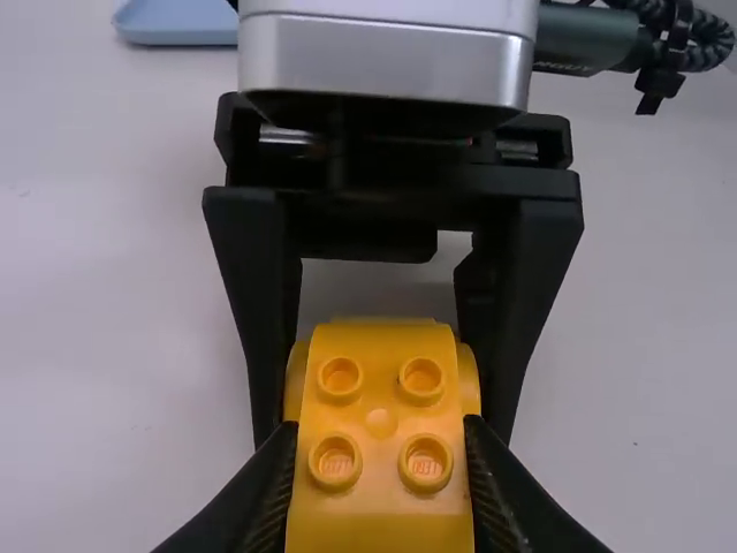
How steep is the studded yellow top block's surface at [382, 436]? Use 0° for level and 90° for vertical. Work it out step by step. Normal (right, down, forward): [0.00, -0.65, -0.76]
Up: [0.01, -0.67, -0.74]
Result: 2 deg
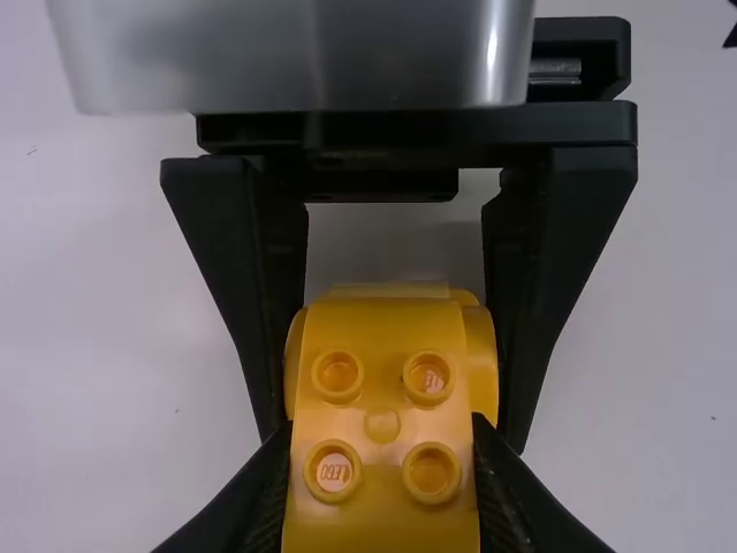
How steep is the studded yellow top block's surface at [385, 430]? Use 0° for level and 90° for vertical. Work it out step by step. Normal (right, down, forward): [-0.04, -0.43, -0.90]
Up: [-0.09, -0.47, -0.88]
Result: 4 deg
